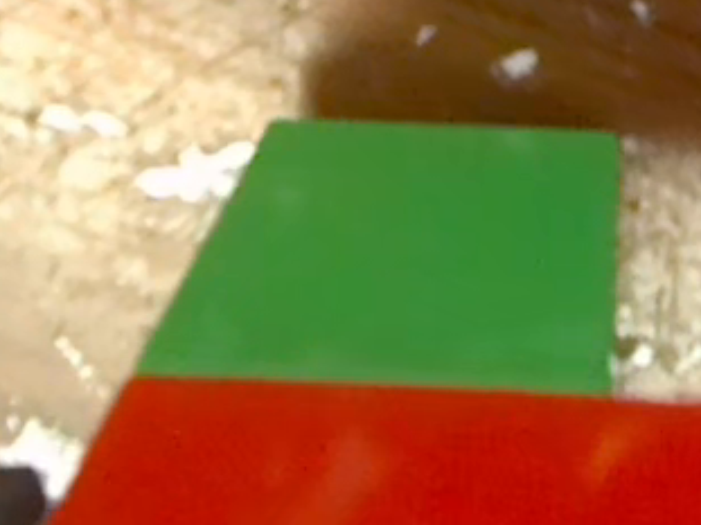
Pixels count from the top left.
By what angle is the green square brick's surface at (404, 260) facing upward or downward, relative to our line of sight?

61° upward

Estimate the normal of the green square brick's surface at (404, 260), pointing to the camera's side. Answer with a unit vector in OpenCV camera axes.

[0.01, -0.88, -0.48]

